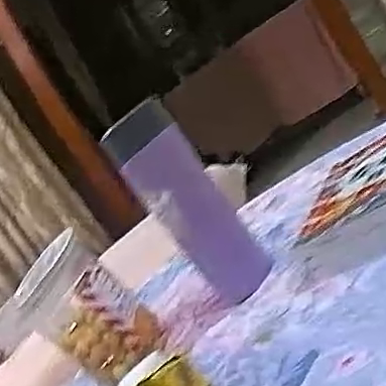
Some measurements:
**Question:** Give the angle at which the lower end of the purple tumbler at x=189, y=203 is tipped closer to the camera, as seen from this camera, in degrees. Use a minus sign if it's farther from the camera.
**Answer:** -6

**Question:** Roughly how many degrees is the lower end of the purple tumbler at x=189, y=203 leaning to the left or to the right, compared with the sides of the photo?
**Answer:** right by 37 degrees

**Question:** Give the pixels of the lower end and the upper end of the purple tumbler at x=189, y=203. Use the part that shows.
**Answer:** x=256, y=290 and x=126, y=115

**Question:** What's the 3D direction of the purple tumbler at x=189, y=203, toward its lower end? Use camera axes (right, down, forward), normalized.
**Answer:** x=0.61, y=0.78, z=0.09

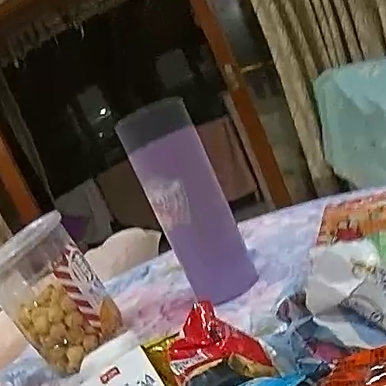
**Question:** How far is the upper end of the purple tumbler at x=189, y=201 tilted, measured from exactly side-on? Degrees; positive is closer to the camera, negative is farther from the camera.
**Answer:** 5

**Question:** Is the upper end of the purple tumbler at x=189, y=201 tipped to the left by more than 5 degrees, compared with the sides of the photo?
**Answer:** yes

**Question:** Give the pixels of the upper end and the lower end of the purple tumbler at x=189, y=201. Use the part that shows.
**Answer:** x=150, y=105 and x=230, y=300

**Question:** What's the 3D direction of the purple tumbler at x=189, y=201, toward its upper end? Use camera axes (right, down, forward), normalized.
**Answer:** x=-0.37, y=-0.92, z=-0.08

